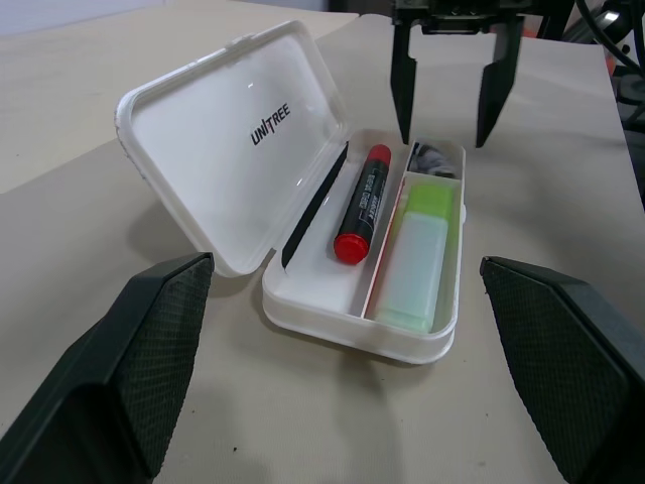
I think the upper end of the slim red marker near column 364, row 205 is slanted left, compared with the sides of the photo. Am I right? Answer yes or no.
no

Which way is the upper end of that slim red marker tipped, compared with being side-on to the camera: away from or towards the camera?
away from the camera

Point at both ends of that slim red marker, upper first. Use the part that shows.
column 383, row 145 and column 346, row 264

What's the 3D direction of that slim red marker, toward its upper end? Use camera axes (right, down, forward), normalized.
[0.25, -0.62, 0.74]

